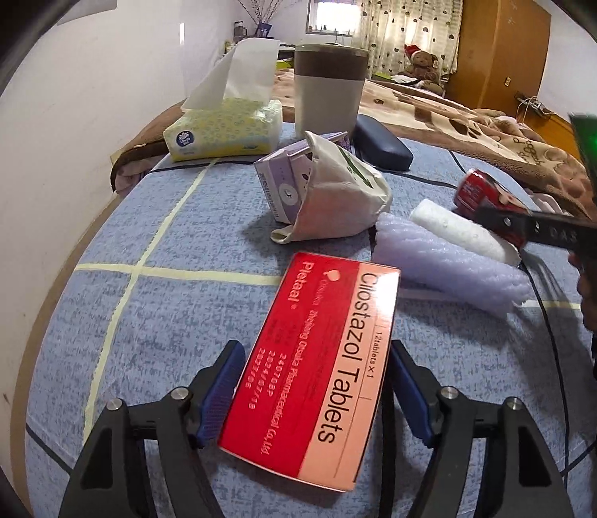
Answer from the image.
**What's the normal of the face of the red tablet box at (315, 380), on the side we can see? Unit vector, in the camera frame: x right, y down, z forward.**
[-0.15, -0.66, -0.74]

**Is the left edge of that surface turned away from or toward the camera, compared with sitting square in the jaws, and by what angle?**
away by 6°

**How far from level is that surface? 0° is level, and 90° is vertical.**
9°

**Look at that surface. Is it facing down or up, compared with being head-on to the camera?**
up

